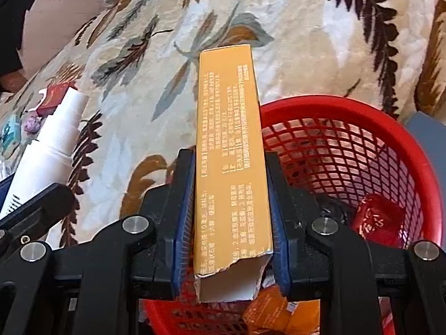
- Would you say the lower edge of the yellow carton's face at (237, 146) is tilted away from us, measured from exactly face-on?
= no
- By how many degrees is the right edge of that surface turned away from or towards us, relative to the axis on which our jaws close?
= towards by 8°
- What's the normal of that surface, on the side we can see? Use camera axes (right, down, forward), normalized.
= (-0.14, -0.59, -0.80)
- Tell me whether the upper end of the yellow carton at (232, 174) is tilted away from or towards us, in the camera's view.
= away
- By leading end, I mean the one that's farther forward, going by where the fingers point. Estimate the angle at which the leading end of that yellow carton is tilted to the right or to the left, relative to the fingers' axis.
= 0°
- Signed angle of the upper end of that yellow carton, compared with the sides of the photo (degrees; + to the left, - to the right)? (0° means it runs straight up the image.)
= 1
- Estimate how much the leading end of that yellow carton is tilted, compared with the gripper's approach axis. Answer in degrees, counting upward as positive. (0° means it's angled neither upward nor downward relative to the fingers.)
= 24
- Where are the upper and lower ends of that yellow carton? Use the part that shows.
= (229, 45) and (235, 302)
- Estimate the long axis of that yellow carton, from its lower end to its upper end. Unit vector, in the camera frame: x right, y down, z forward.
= (0.00, -0.81, 0.58)
